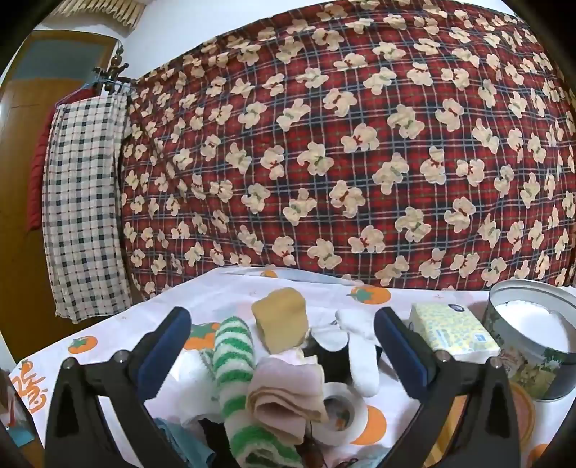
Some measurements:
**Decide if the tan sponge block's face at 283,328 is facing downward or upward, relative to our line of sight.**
down

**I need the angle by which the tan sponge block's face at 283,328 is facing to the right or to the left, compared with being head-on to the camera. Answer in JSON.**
{"direction": "right", "degrees": 18}

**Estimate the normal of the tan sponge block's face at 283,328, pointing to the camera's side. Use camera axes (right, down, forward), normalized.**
x=0.28, y=0.14, z=-0.95

